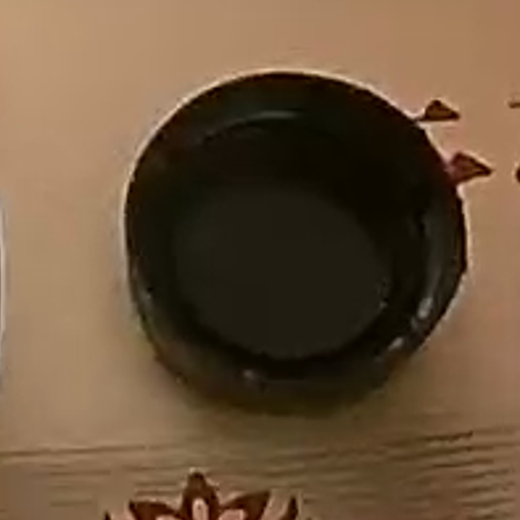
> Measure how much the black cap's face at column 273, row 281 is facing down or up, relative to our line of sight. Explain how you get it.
Normal (right, down, forward): [0.12, -0.35, -0.93]
Result: 20° up.
